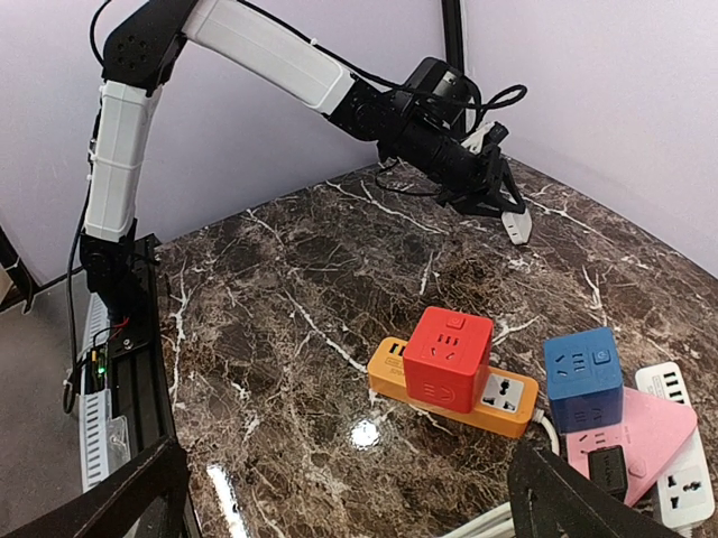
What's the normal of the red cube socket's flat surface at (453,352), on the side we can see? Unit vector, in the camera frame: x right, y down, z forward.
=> x=-0.18, y=-0.74, z=-0.65
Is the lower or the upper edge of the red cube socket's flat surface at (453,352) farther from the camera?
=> the upper edge
